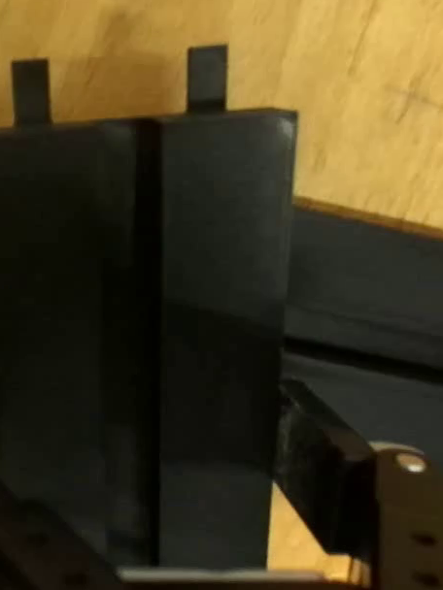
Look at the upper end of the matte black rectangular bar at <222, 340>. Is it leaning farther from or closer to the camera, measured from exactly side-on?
closer
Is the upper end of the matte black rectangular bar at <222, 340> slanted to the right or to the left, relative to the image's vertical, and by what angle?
right by 3°
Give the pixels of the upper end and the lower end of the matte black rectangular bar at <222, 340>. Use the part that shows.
<236, 111> and <209, 571>
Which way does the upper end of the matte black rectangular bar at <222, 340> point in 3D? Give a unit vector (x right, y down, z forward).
x=0.05, y=-0.95, z=-0.30
